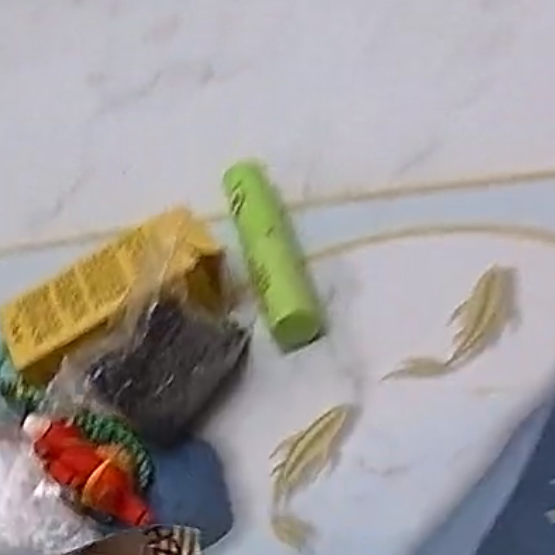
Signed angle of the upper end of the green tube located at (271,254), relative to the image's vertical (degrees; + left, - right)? 19
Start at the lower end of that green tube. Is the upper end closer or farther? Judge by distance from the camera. Farther
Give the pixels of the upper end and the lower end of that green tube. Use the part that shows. (239,162) and (303,347)
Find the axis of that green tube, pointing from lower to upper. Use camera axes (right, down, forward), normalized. (-0.24, -0.69, 0.69)
